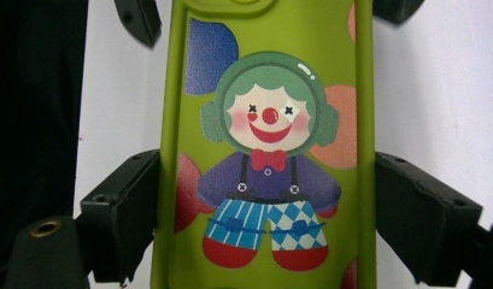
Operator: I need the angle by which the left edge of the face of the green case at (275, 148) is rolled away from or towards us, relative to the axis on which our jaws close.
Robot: Away by 2 deg
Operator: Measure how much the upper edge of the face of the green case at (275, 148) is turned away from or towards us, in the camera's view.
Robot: Away by 3 deg
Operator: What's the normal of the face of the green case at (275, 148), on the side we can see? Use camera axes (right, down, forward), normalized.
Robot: x=0.00, y=-0.07, z=-1.00
